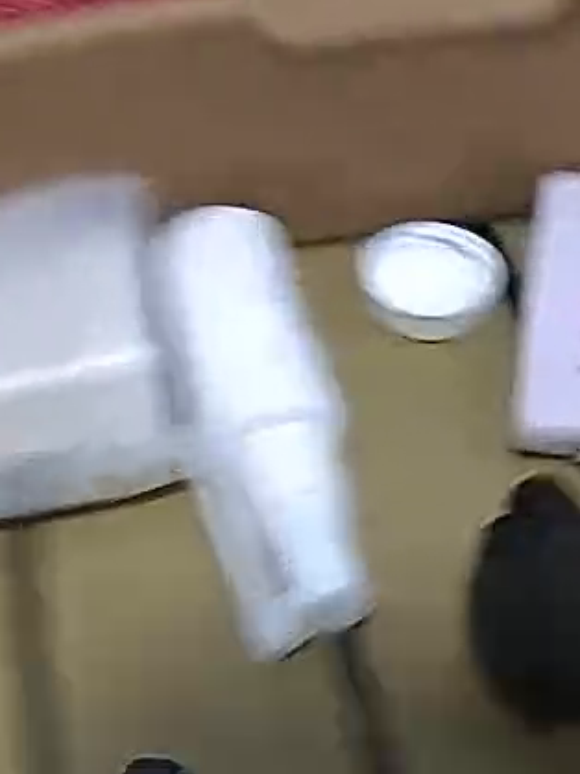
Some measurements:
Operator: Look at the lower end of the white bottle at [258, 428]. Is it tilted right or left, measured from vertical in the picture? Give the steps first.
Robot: Ends: lower [311, 649]; upper [213, 206]
Result: right
